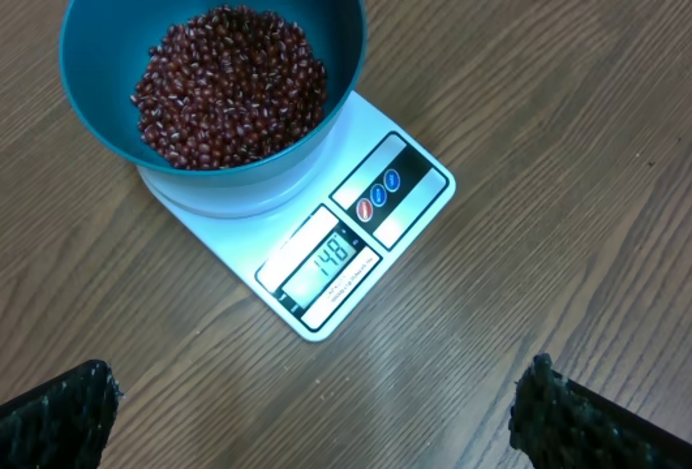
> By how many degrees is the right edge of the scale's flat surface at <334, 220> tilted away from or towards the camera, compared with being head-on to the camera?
away by 4 degrees
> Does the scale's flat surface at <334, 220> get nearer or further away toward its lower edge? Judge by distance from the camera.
nearer
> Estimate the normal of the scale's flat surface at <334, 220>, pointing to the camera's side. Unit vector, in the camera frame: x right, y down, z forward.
x=0.10, y=-0.18, z=-0.98
